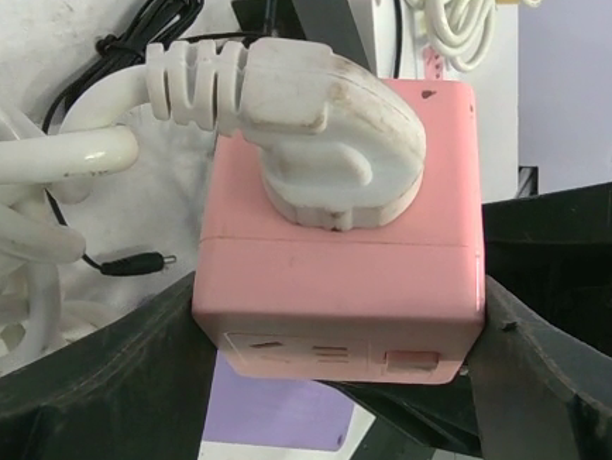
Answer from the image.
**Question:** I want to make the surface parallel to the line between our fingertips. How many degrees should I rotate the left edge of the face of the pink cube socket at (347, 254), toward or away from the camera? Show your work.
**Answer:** Normal (right, down, forward): (-0.04, -0.35, -0.94)
Line between the fingertips: (0.99, 0.01, -0.10)
Result: Turn it 3° away from the camera.

